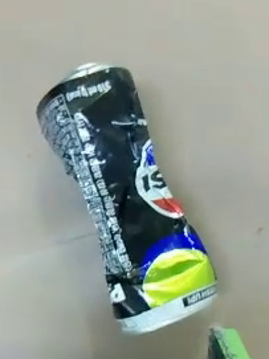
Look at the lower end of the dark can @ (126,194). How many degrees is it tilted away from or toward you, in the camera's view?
5 deg toward
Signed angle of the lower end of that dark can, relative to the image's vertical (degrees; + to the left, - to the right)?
-22
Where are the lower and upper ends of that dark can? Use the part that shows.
(174,322) and (74,68)
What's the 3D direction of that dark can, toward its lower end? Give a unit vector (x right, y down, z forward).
x=0.37, y=0.92, z=-0.10
